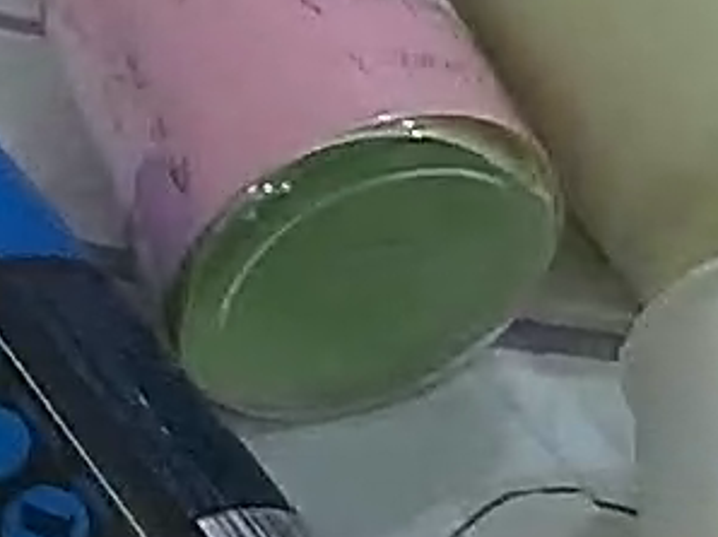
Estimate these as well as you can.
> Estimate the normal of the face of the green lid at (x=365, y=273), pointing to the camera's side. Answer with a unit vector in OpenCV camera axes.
[0.34, 0.68, -0.65]
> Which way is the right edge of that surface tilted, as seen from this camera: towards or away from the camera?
away from the camera
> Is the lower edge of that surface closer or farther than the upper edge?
farther
